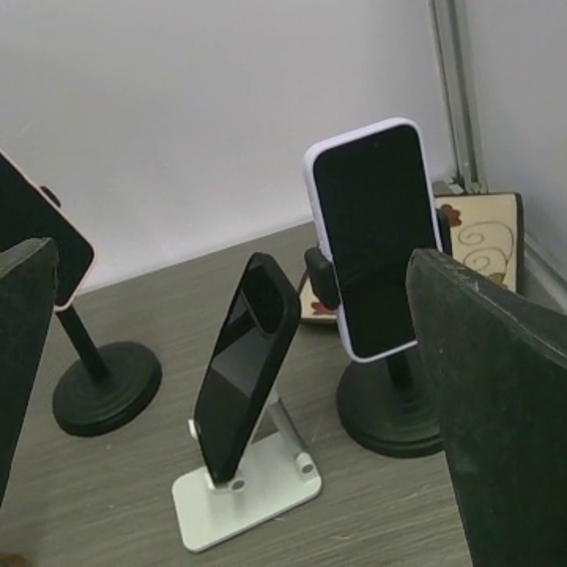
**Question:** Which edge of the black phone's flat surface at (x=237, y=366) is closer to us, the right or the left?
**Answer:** Right

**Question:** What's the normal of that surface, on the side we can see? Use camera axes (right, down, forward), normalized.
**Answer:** x=-0.86, y=-0.11, z=-0.50

